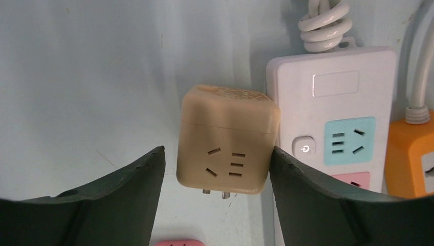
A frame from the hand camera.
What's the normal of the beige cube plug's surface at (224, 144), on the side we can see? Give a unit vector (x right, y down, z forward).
[0.00, 0.26, -0.97]

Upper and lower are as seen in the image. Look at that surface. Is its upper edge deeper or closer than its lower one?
closer

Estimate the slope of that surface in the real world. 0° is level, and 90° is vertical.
3 degrees

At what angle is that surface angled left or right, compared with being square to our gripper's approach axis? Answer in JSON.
{"direction": "none", "degrees": 0}

